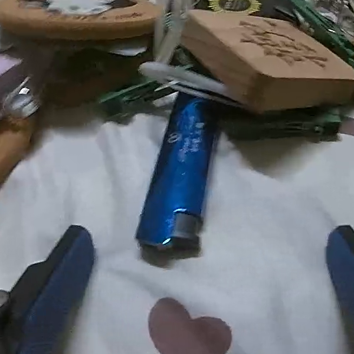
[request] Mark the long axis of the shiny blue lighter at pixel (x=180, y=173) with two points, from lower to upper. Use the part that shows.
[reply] (x=163, y=251) and (x=198, y=96)
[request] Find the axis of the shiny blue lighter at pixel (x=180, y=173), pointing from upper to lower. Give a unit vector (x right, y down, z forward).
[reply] [-0.19, 0.82, -0.54]
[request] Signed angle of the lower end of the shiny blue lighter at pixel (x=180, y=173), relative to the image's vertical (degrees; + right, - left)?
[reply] -13
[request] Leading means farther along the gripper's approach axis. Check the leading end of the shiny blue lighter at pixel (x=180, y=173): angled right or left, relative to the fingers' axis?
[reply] right
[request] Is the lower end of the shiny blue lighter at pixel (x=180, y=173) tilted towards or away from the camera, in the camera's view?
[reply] towards
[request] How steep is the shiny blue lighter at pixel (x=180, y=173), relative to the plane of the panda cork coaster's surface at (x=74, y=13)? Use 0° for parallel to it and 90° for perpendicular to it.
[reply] 19°
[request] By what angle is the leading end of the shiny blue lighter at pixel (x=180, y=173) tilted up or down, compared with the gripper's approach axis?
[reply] 35° up
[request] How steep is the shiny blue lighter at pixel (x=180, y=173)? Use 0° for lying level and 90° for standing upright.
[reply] 2°
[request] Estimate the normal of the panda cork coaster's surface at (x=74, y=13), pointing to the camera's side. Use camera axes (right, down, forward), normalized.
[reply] [0.17, -0.76, -0.63]
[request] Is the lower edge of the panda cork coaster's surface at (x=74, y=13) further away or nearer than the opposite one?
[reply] nearer
